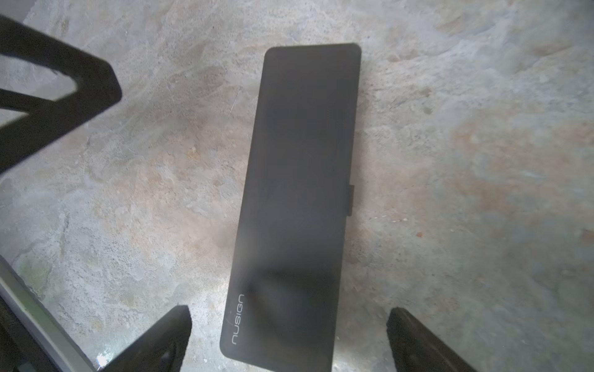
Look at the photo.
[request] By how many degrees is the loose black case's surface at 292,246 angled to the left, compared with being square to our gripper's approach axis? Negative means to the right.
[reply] 18
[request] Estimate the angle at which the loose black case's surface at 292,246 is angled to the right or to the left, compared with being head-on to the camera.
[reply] To the left by 13°.
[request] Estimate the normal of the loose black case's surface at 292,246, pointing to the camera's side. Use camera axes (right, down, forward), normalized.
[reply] [-0.21, -0.23, -0.95]
